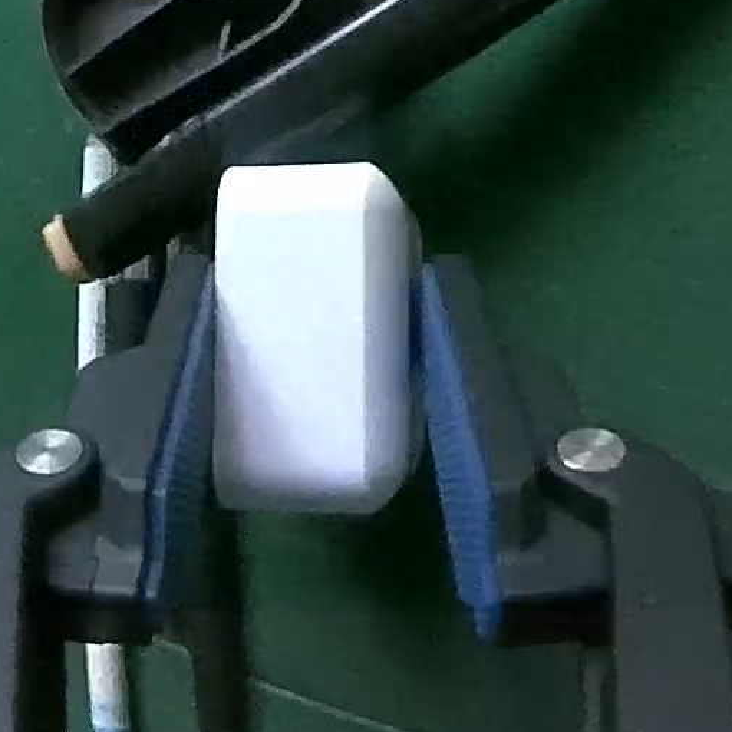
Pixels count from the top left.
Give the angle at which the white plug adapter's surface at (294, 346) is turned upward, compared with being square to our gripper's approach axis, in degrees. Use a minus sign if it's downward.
36
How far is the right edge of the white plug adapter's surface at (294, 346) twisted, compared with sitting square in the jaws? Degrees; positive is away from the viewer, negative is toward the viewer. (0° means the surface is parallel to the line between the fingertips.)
-9
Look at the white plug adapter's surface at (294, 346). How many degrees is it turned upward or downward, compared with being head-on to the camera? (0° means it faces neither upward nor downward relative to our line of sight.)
2 deg up
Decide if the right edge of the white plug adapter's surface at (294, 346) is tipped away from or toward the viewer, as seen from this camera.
toward
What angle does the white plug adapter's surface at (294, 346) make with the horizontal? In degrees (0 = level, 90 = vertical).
21 deg
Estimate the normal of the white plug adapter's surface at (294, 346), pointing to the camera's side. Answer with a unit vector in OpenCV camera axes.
[-0.10, -0.01, -0.99]
